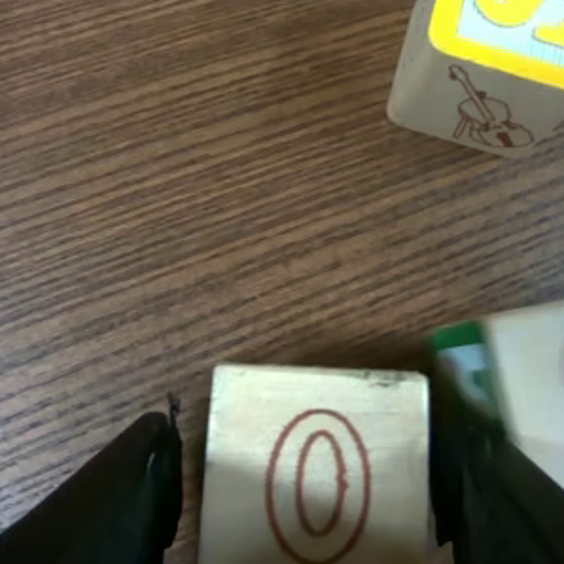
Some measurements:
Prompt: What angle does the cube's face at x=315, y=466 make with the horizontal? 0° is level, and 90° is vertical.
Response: 4°

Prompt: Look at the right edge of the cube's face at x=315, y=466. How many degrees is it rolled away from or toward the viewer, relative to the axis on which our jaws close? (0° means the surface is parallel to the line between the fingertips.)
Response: 3° away

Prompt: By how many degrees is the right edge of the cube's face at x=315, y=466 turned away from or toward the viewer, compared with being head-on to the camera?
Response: 3° away

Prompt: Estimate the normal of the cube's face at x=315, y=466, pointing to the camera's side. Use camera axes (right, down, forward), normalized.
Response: (-0.01, -0.19, -0.98)

